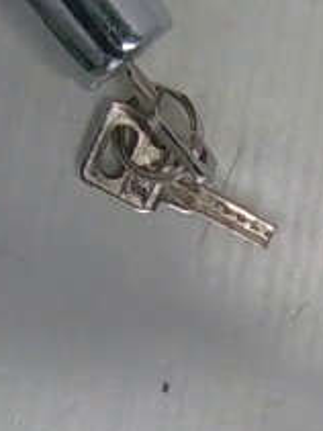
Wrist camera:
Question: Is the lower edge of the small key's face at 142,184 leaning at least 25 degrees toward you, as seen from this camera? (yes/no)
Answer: No

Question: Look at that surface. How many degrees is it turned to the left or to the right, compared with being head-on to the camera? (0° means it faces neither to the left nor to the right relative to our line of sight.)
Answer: Right by 5 degrees

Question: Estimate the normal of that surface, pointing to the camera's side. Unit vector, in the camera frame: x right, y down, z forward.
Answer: [0.10, 0.27, -0.96]

